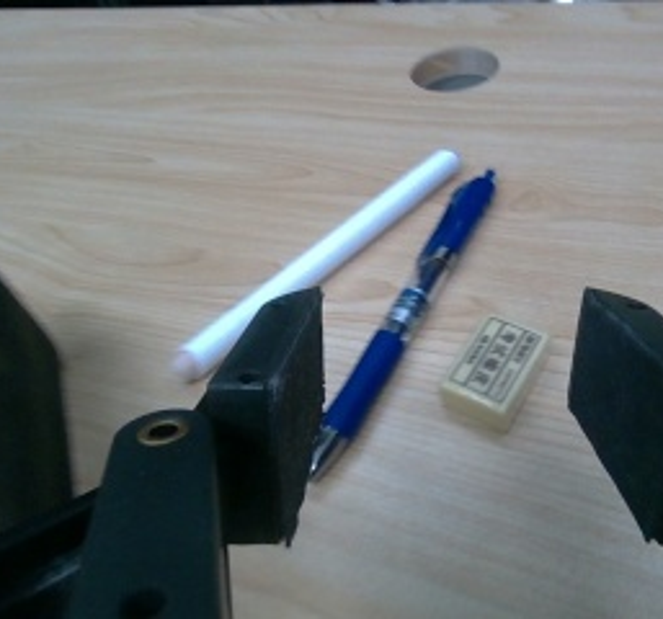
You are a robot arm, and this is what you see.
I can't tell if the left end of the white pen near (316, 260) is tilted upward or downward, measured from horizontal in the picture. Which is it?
Downward.
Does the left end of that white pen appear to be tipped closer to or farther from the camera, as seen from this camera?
Closer to the camera.
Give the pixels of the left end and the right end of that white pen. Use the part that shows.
(172, 367) and (457, 157)
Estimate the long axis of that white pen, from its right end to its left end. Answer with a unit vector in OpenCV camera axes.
[-0.75, 0.59, -0.29]
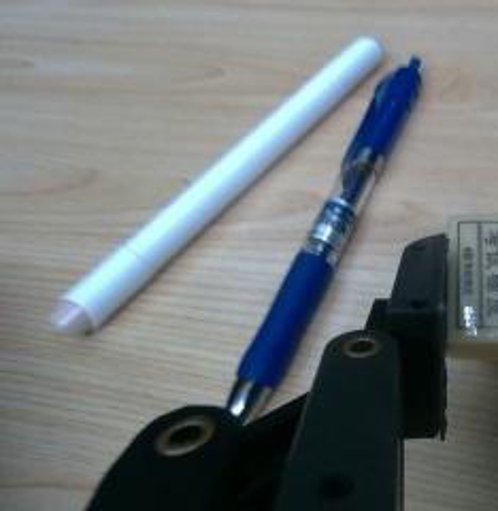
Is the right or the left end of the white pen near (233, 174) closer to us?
The left end.
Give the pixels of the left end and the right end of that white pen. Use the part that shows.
(65, 330) and (376, 41)
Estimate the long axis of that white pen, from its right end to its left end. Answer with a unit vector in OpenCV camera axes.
[-0.66, 0.74, -0.12]
